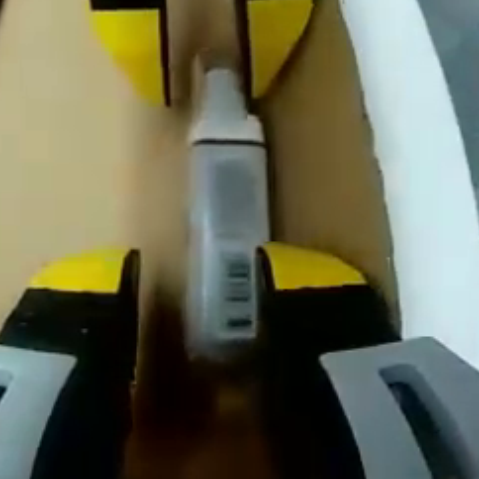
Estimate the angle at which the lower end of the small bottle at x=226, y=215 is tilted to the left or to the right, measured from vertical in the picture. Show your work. Ends: lower x=227, y=361; upper x=223, y=68
Result: 1° right
